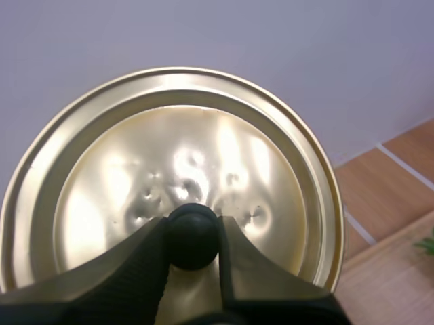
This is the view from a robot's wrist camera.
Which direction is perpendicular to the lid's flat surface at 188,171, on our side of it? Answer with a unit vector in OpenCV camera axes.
[0.12, -0.14, -0.98]
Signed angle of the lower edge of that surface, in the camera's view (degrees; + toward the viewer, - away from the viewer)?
6
